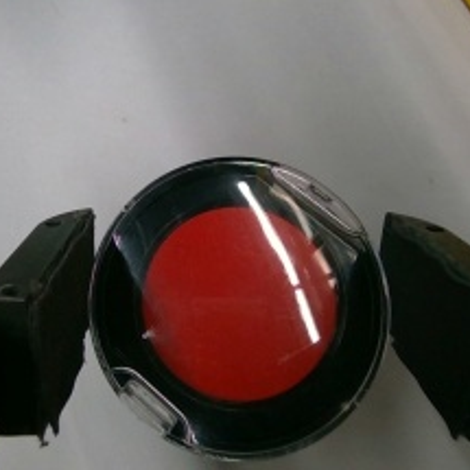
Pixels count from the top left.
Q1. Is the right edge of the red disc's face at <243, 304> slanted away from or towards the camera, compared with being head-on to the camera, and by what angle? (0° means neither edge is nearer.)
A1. Away by 4 degrees

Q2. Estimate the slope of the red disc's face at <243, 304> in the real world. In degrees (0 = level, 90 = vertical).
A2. 2 degrees

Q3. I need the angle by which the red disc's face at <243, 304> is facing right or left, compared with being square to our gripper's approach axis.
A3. Left by 3 degrees

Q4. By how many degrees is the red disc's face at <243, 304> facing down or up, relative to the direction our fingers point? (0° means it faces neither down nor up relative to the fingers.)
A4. Up by 35 degrees

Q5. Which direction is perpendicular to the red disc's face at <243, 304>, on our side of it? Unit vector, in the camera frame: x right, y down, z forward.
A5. [0.05, -0.25, -0.97]

